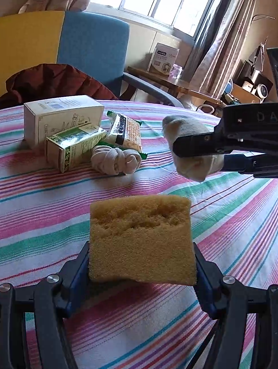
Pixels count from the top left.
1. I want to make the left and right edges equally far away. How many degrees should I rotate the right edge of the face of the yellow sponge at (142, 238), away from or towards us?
Turn it 1 degree away from us
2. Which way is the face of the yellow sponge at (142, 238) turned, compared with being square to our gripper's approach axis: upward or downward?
Up
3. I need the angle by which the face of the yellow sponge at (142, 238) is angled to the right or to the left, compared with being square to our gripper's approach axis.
4 degrees left
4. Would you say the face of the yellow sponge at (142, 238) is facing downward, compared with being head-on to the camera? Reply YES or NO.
NO
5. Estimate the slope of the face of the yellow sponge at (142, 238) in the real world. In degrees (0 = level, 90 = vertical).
23 degrees
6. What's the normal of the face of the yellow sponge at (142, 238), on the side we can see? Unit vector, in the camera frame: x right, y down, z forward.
x=-0.04, y=-0.56, z=-0.83
